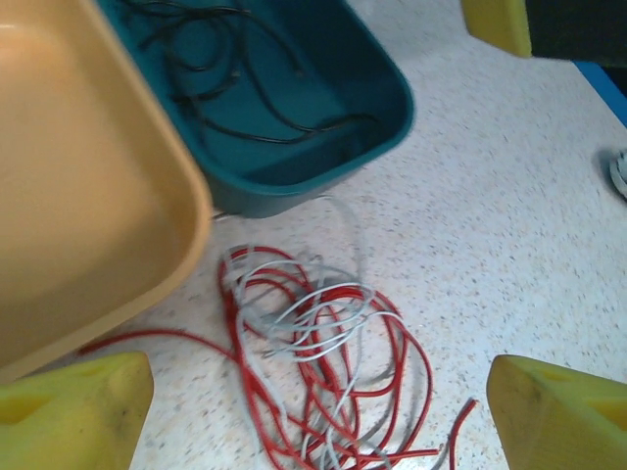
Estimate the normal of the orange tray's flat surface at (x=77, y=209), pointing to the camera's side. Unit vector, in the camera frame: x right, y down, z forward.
(0.30, -0.35, -0.89)
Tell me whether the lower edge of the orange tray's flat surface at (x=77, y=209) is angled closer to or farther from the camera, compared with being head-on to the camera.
closer to the camera
